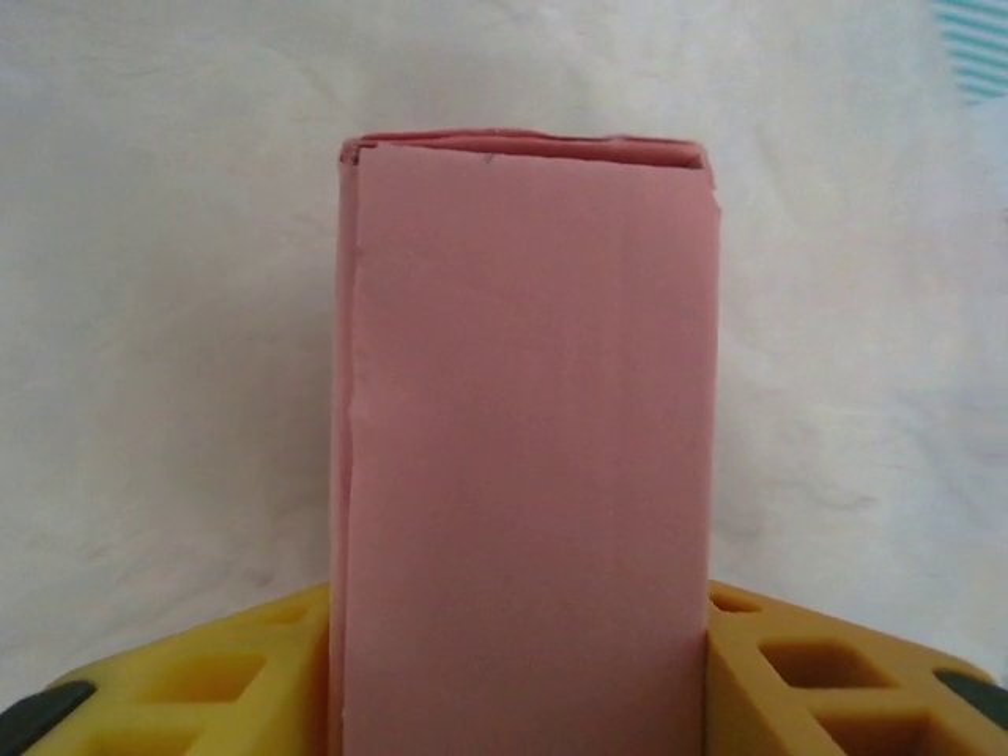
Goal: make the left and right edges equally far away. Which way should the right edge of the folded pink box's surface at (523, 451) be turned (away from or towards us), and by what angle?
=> turn it 10 degrees towards us
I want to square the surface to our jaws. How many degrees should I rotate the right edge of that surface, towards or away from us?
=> turn it 8 degrees towards us
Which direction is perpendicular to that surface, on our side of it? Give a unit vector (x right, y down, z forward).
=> x=0.13, y=0.02, z=-0.99
